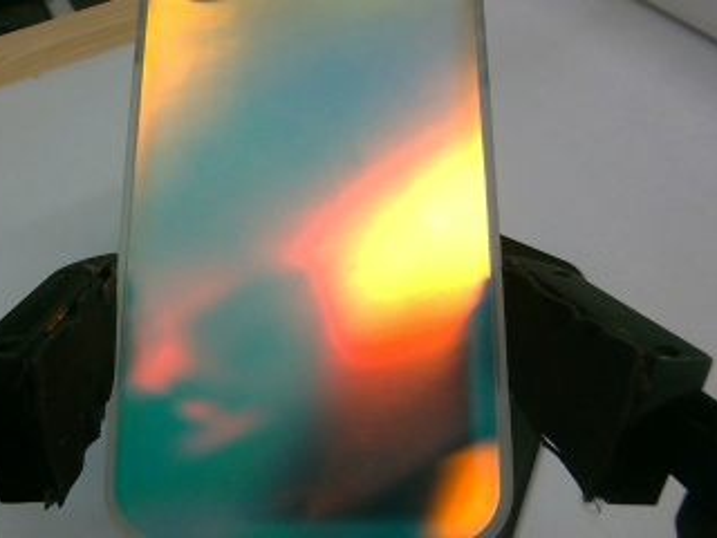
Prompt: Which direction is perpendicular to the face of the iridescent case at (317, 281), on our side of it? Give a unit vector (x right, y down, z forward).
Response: (0.21, -0.09, -0.97)

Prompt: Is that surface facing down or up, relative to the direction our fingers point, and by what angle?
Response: 23° up

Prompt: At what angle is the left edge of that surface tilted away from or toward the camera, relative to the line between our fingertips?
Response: 1° toward

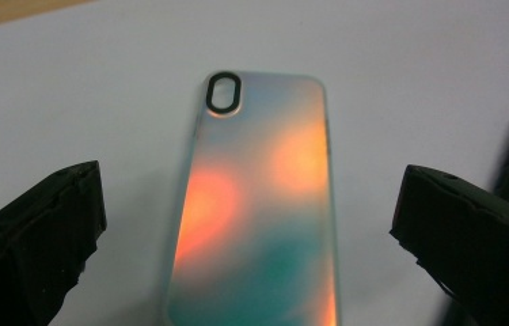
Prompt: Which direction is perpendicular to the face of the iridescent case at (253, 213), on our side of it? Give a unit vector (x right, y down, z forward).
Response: (0.10, -0.47, -0.88)

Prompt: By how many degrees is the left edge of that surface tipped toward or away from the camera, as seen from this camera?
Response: 6° toward

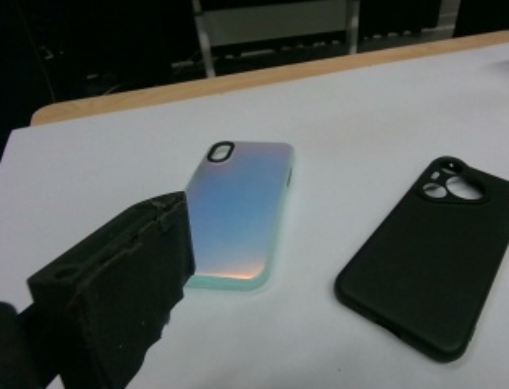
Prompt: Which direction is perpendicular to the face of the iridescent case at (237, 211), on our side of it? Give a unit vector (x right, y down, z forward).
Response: (-0.11, -0.74, -0.67)

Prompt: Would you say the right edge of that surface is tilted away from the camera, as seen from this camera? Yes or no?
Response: no

